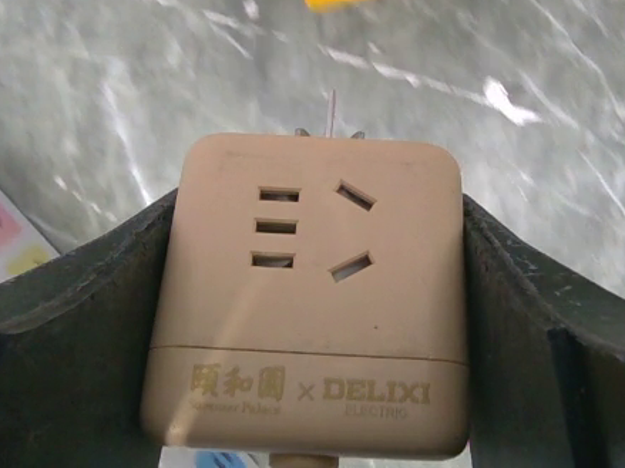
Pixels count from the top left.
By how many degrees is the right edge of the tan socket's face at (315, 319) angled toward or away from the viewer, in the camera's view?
1 degree toward
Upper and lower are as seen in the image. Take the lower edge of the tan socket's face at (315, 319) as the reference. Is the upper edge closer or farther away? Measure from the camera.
farther away
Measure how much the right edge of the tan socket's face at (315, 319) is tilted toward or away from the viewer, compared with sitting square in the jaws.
1 degree away
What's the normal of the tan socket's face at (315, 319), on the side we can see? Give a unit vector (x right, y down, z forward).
[-0.02, -0.36, -0.93]
